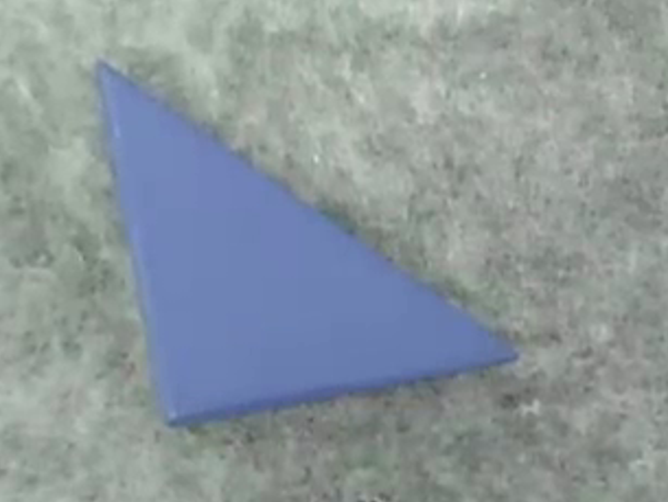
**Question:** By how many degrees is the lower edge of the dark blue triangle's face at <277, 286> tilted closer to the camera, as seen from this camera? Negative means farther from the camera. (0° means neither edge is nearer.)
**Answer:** 9

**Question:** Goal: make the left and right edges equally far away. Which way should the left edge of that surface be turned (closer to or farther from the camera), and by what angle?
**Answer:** Turn it farther from the camera by 1 degree

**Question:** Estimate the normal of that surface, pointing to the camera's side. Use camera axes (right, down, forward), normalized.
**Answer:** [0.07, -0.20, -0.98]

